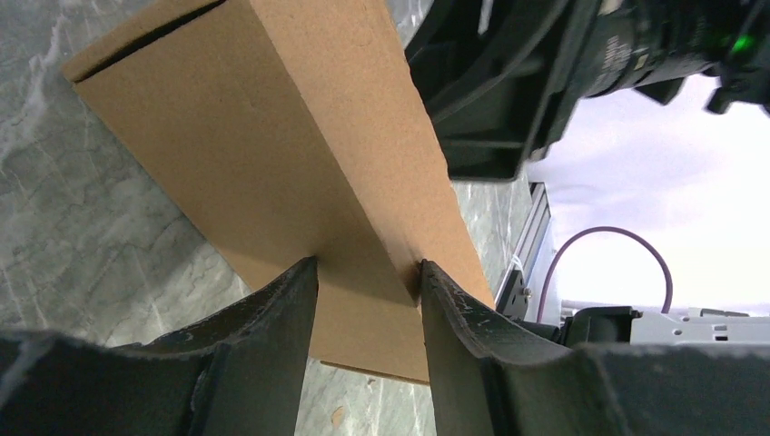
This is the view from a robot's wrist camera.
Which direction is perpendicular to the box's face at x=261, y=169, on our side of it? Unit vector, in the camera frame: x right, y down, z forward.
[-0.37, 0.66, -0.66]
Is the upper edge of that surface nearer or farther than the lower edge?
nearer
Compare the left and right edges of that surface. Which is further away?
the left edge
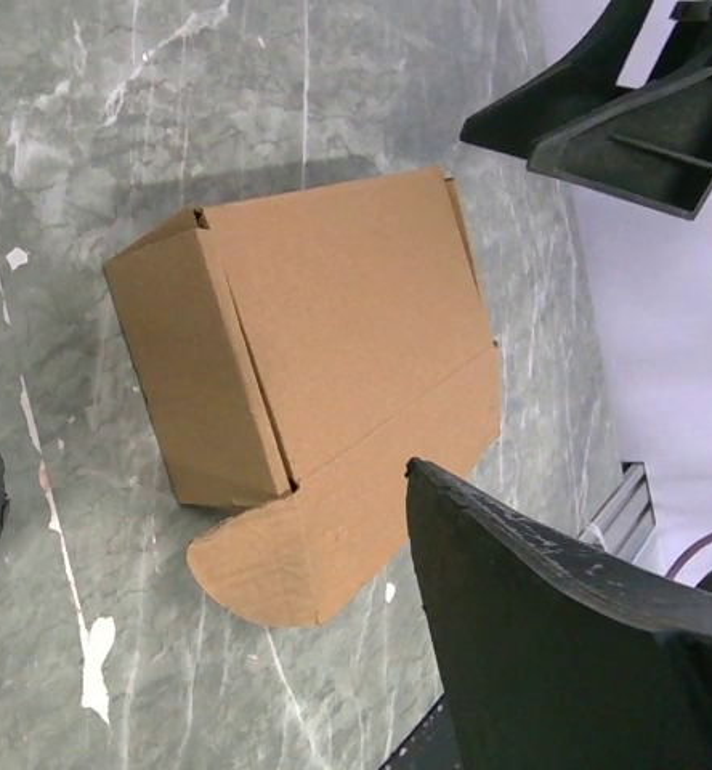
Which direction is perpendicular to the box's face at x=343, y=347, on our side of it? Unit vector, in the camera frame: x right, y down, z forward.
[0.82, -0.14, -0.56]
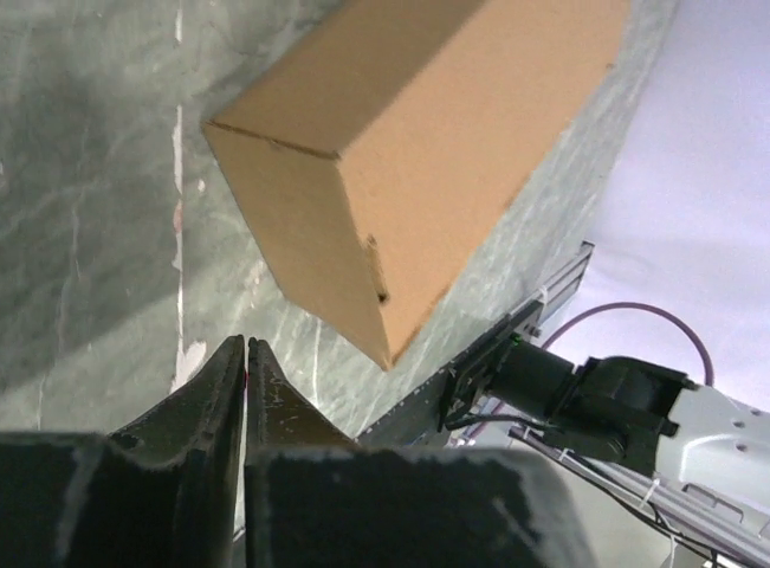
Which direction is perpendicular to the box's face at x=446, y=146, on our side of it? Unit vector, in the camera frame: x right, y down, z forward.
[0.81, 0.38, -0.45]
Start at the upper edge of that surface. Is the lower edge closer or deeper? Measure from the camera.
deeper
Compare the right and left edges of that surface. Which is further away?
the right edge
